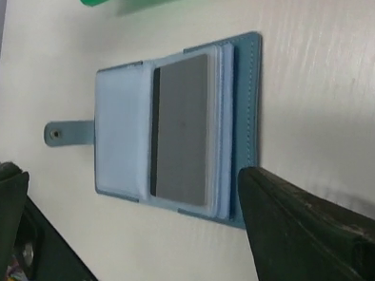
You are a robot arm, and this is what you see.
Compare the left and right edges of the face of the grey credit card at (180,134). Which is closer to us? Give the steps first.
Normal (right, down, forward): (-0.76, -0.04, -0.65)
Result: Right
